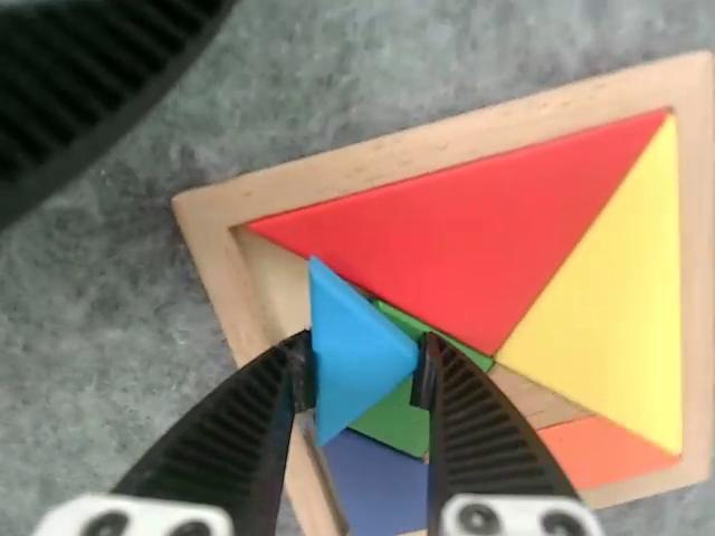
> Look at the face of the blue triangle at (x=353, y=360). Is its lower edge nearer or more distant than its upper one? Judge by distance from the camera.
More distant.
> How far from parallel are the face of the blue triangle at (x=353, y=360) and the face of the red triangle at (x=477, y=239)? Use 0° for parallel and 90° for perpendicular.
11°.
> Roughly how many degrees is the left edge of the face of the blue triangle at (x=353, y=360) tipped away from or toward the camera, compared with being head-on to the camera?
Away by 7°.
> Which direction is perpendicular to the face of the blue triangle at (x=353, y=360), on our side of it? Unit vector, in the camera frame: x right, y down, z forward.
x=-0.10, y=0.37, z=-0.92
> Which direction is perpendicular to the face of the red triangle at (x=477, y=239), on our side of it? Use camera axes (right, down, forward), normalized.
x=0.09, y=0.34, z=-0.94
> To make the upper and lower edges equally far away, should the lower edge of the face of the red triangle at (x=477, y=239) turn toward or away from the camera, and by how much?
Turn it toward the camera by 18°.
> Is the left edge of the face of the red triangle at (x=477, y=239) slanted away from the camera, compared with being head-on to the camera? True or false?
False.
